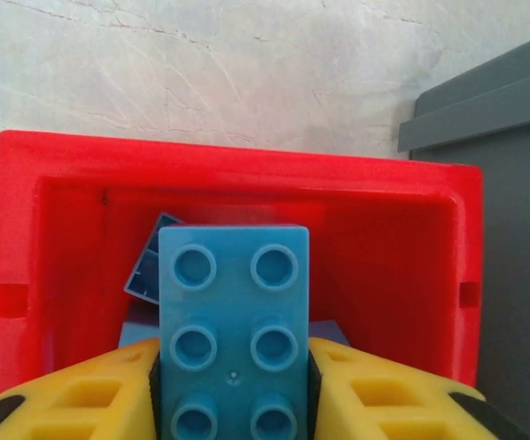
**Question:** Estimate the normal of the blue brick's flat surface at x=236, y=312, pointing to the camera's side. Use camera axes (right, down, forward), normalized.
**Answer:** (0.12, -0.04, -0.99)

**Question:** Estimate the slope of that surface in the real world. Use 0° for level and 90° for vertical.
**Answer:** 11 degrees

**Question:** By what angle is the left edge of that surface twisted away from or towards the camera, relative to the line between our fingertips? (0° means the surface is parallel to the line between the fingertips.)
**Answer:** 2 degrees towards

